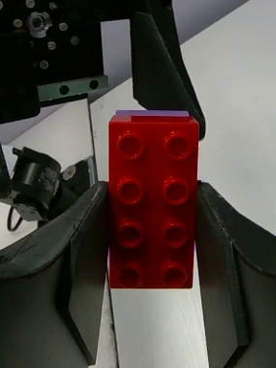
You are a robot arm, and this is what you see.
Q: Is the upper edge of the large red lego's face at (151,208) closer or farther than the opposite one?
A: closer
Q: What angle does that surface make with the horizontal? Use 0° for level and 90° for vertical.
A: 55°
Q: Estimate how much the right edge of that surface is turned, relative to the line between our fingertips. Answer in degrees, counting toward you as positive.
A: -2
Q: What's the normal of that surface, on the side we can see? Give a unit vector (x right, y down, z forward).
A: (-0.02, 0.26, -0.96)
